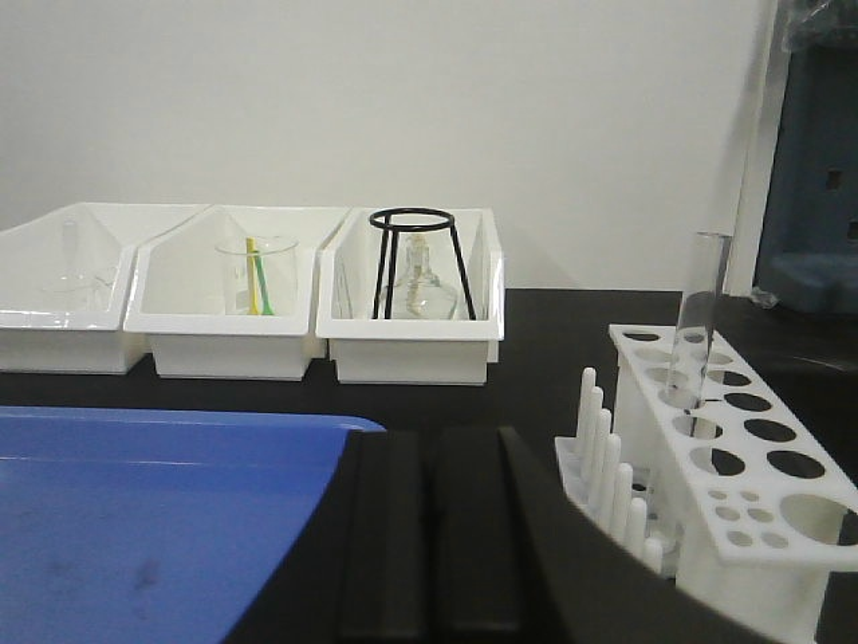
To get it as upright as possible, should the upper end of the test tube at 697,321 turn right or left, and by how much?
Turn it left by 2 degrees
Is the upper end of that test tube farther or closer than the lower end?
Closer
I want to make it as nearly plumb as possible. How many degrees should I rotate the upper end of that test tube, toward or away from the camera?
Turn it away from the camera by 5 degrees
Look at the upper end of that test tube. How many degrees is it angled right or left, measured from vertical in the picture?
Right by 11 degrees
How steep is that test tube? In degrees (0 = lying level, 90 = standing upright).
84 degrees
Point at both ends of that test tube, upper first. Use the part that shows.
714,233 and 679,407
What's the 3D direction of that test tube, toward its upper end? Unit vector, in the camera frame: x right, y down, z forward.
x=0.00, y=-0.89, z=-0.46
